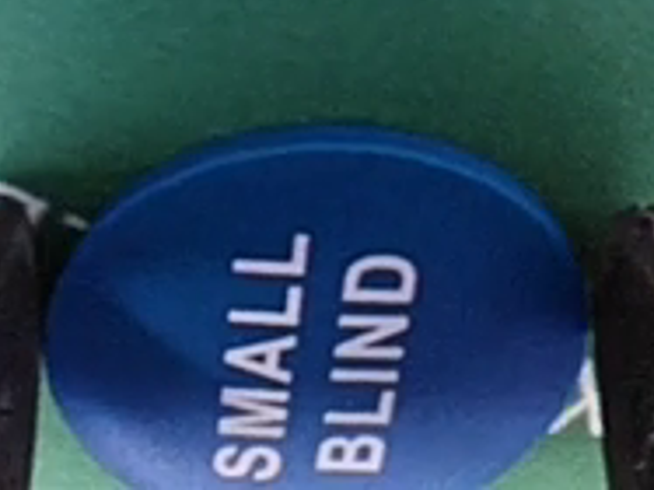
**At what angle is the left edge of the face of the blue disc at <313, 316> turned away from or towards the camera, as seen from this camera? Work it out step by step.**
Normal (right, down, forward): (0.08, 0.47, -0.88)
Result: towards by 5°

